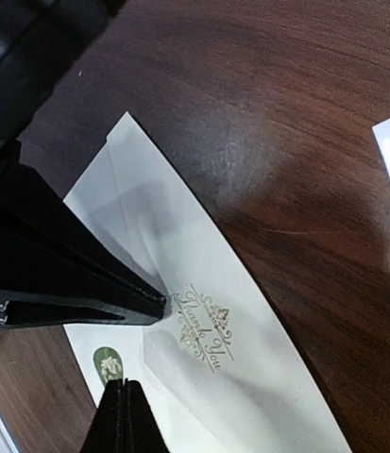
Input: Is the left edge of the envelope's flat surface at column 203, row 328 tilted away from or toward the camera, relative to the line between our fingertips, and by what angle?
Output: away from the camera by 44 degrees
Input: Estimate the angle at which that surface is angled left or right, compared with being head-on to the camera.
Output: left by 30 degrees
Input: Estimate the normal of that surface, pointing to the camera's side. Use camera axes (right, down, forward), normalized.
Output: x=-0.52, y=-0.10, z=-0.85
